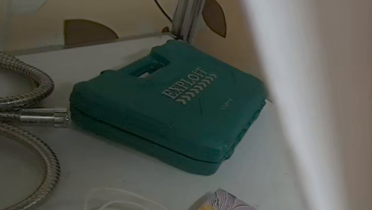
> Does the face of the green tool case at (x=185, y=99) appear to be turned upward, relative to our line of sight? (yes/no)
yes
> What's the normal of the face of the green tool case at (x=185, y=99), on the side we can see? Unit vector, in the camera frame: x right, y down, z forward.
[0.23, -0.81, -0.54]
